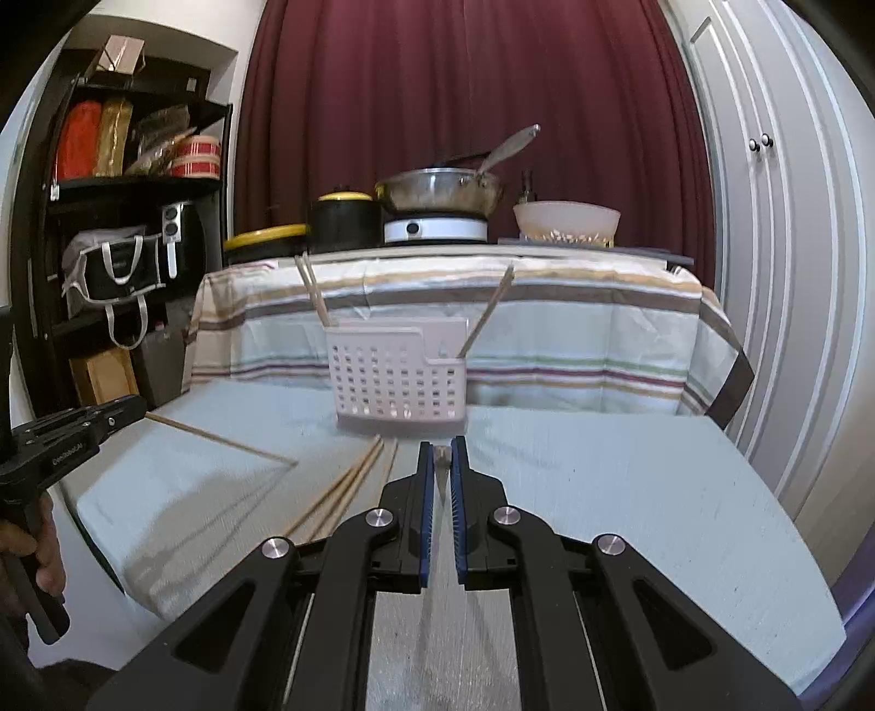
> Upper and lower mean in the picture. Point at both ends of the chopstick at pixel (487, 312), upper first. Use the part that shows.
(515, 266) and (459, 358)
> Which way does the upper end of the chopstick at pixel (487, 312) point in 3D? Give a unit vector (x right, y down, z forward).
x=0.35, y=-0.66, z=-0.66
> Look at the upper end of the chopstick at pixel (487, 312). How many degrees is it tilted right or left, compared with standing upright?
28 deg right.
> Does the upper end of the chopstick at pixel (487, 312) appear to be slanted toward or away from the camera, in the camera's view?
Toward.
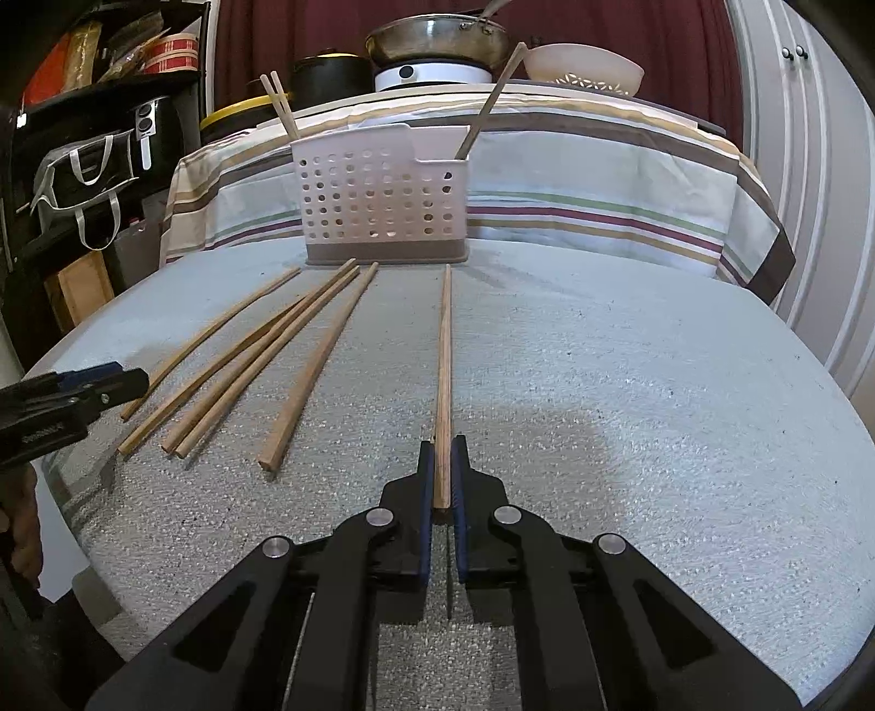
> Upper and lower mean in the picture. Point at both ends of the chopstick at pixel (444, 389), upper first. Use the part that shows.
(446, 266) and (442, 513)
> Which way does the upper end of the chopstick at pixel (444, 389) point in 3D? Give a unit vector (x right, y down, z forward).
x=0.03, y=-0.57, z=0.82
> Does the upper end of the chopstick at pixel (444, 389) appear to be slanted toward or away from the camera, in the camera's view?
Away.
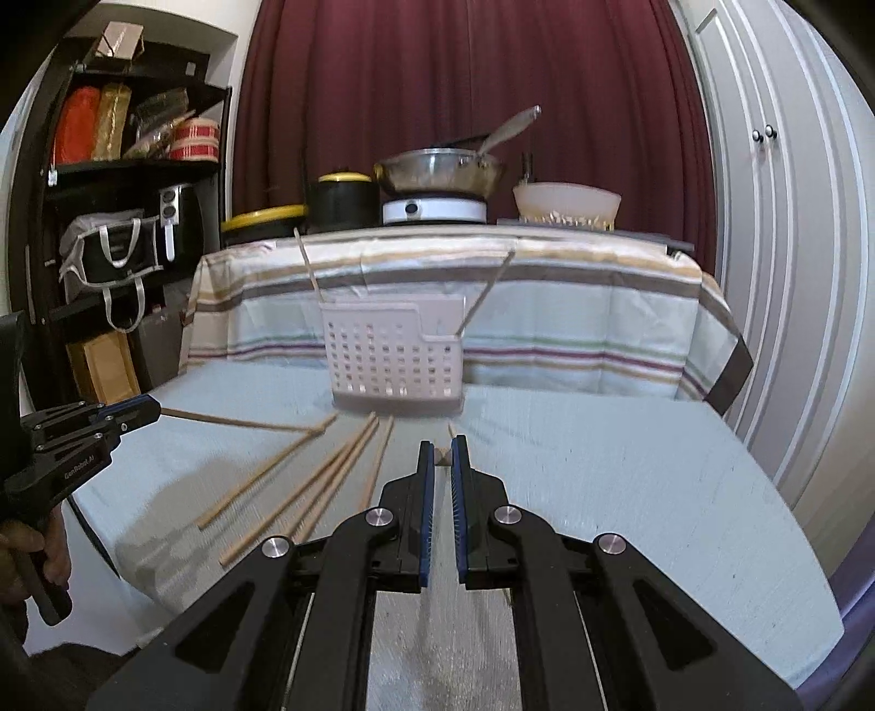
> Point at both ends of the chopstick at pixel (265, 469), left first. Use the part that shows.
(196, 524) and (337, 414)
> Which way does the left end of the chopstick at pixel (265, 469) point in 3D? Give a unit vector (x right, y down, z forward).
x=-0.37, y=0.31, z=-0.87
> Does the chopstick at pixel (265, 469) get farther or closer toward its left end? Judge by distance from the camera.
Closer.
